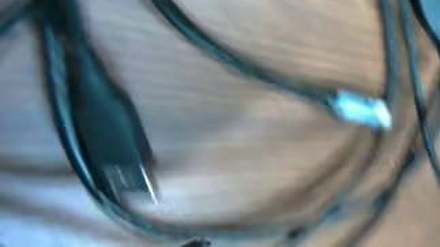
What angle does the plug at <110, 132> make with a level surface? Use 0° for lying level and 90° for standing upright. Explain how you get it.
Ends: lower <138, 209>; upper <80, 52>
Axis, upper to lower (right, down, forward): [0.17, 0.85, 0.50]
Up: [0.37, 0.40, -0.84]
Result: 1°
